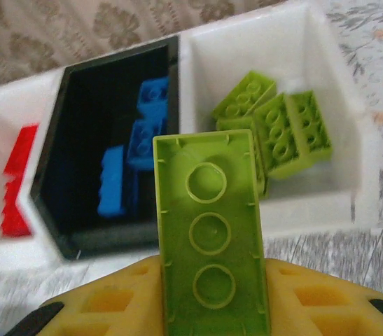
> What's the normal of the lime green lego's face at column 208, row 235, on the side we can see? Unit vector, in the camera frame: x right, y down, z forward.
x=-0.04, y=-0.18, z=-0.98
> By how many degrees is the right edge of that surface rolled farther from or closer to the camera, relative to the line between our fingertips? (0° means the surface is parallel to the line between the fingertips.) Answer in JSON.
{"direction": "farther", "degrees": 2}
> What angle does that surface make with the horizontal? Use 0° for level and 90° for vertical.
24°
